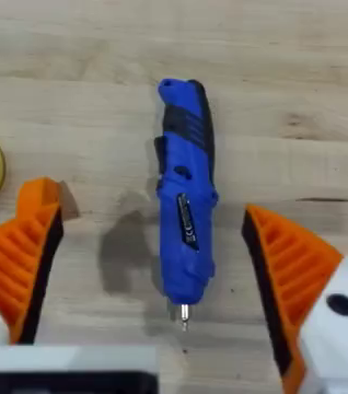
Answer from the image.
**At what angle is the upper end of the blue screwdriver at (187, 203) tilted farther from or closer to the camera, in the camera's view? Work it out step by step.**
Ends: upper (188, 78); lower (186, 329)
Axis, lower to upper (right, down, forward): x=0.01, y=-0.99, z=0.13
Result: 8 degrees farther from the camera

